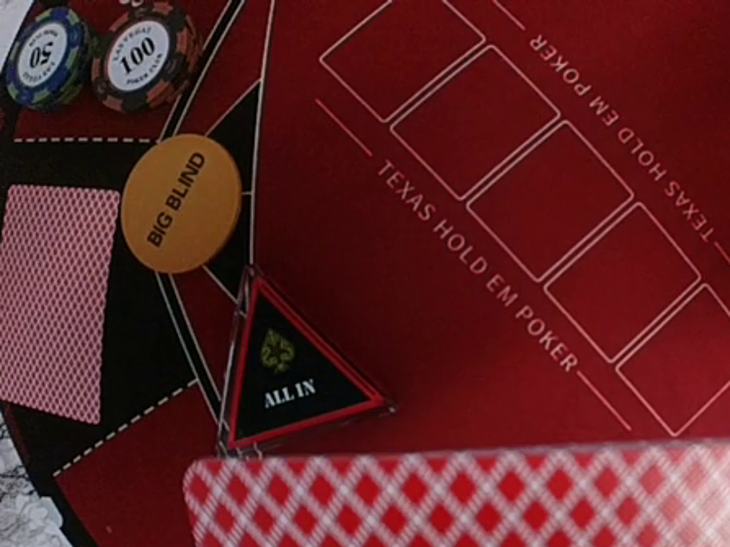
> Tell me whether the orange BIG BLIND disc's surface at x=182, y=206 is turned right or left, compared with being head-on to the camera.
Left
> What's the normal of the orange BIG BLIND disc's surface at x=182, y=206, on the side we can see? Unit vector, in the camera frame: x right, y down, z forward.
[-0.15, -0.01, -0.99]
